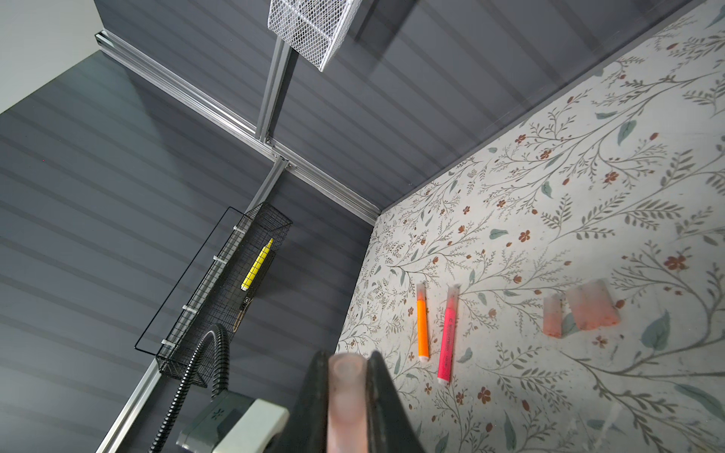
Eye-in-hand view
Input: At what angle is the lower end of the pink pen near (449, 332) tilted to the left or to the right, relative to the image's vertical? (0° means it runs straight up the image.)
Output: 6° to the left.
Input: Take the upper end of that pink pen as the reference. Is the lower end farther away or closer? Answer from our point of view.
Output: Closer.
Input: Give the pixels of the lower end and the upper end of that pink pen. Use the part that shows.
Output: (443, 383) and (454, 285)
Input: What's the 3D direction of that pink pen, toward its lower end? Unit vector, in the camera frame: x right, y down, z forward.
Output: [-0.29, 0.82, -0.50]
